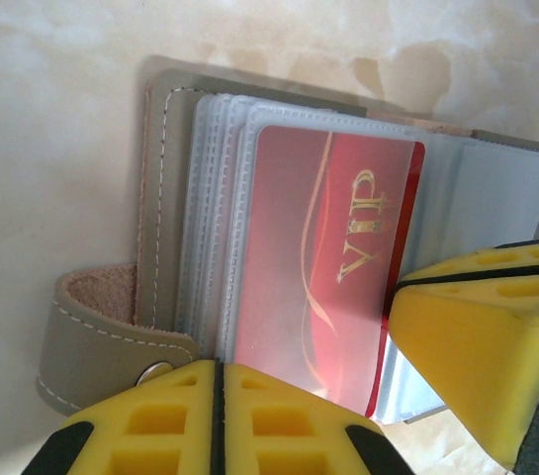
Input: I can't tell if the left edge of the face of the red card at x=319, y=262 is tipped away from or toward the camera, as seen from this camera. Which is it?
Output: toward
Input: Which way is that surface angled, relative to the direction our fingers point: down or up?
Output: up
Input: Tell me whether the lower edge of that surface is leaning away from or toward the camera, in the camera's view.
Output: away
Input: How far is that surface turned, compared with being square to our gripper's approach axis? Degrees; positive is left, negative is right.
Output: -29
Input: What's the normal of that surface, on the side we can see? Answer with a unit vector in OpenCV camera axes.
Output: (0.58, 0.22, -0.79)
